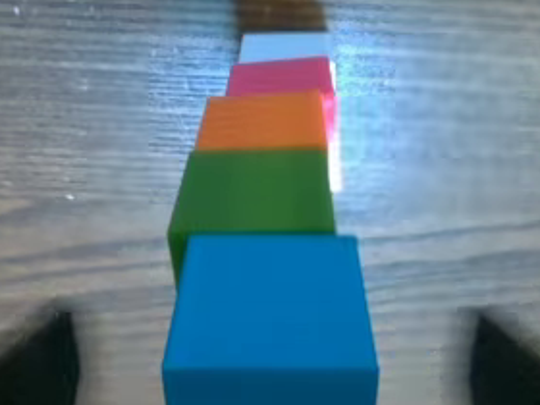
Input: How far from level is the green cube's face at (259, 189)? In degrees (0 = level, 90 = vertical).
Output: 84 degrees.
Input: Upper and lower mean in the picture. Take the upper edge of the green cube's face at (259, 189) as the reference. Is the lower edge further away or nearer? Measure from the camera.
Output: Nearer.
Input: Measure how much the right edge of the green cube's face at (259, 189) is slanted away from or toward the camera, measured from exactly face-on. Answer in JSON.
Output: {"direction": "toward", "degrees": 8}
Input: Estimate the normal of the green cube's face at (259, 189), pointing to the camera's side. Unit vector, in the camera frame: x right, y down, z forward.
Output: (-0.07, -0.78, -0.62)
